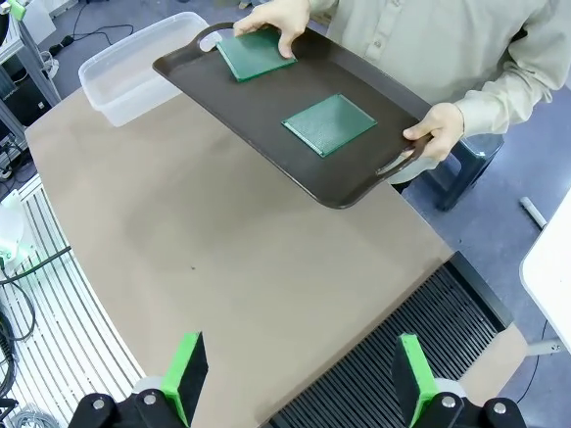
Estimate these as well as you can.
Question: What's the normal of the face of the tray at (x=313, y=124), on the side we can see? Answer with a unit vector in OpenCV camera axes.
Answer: (0.11, -0.51, -0.85)

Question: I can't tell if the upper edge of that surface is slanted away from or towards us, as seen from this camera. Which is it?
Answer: away

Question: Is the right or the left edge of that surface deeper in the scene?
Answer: right

